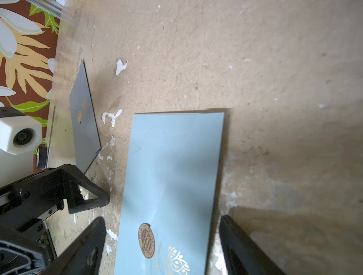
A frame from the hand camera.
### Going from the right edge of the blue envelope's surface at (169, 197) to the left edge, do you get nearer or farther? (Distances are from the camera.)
farther

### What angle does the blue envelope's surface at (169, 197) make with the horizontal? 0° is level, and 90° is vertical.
1 deg

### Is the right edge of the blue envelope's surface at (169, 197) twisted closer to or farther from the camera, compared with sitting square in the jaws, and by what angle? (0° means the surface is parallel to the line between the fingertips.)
46 deg closer

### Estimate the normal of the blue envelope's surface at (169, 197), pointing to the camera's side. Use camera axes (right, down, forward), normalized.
[-0.63, -0.11, -0.77]

